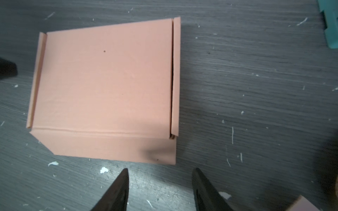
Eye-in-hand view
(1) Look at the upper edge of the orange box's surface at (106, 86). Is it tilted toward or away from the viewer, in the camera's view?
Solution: away
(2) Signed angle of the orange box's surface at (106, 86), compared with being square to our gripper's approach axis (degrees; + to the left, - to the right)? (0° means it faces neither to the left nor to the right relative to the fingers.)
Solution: 12
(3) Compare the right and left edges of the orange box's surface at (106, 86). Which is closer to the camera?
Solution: right
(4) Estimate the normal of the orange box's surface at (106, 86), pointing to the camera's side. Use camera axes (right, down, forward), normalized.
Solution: (-0.10, -0.16, -0.98)
